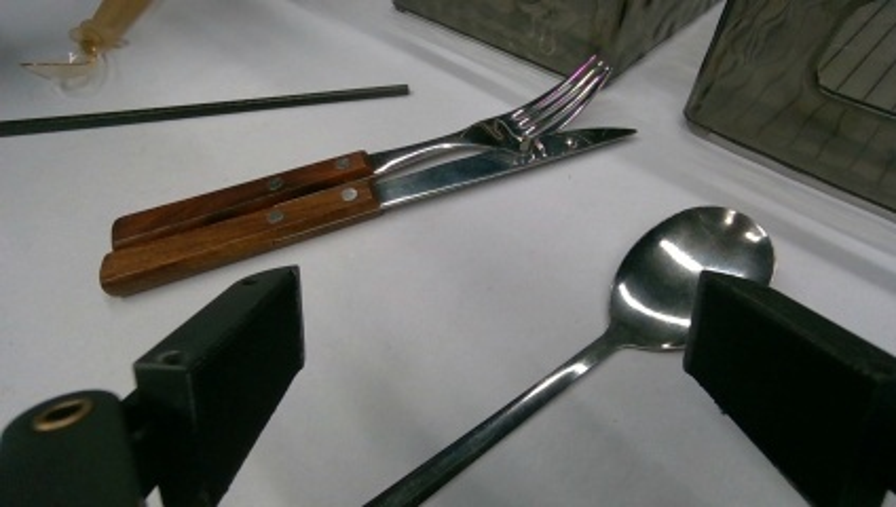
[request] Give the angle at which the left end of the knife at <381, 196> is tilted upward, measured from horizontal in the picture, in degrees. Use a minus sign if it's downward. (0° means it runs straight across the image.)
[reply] -16
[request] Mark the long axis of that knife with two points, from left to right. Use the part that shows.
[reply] <98, 276> and <633, 126>
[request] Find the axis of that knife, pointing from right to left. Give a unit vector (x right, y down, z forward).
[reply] x=-0.94, y=0.29, z=-0.18
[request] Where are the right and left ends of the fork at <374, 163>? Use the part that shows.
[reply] <616, 100> and <106, 234>
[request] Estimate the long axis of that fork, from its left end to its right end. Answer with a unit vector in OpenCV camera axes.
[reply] x=0.94, y=-0.29, z=0.19
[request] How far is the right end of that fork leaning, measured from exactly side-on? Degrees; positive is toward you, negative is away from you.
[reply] -7
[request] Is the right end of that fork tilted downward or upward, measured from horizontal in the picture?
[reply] up
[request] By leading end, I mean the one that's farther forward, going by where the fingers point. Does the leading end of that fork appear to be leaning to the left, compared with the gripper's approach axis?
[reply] no
